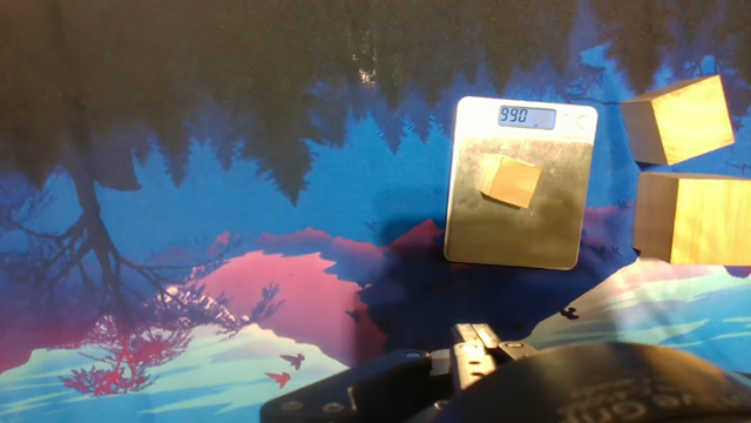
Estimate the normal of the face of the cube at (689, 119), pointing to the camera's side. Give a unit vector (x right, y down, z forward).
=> [-0.05, 0.15, -0.99]
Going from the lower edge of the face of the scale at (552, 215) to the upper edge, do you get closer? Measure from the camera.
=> Yes.
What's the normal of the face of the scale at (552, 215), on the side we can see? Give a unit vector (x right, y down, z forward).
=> [0.00, 0.15, -0.99]
